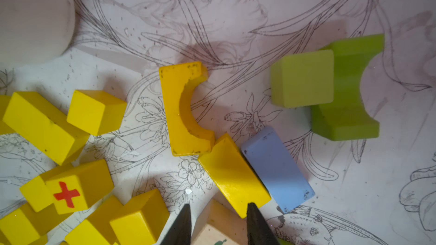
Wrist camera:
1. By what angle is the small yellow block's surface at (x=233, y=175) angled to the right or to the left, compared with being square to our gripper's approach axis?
3° left.
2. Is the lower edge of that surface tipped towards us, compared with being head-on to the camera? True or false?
False.
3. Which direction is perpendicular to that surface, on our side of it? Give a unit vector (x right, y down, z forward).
x=-0.07, y=0.16, z=-0.98
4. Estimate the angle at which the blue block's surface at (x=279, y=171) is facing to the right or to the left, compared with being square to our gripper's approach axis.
4° left.
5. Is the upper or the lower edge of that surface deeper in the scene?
Lower.
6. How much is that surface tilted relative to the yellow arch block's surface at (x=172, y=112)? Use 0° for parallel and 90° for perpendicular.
0°.
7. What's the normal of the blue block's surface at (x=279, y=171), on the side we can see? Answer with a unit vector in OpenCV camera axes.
x=-0.07, y=0.16, z=-0.98
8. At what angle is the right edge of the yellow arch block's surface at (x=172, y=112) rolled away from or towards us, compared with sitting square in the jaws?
4° towards.
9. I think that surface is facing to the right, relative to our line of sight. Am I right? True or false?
False.
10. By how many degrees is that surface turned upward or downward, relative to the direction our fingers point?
17° up.
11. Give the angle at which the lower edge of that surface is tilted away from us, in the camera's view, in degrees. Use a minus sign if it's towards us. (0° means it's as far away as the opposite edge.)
6
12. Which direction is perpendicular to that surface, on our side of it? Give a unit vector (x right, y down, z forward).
x=-0.07, y=0.16, z=-0.99
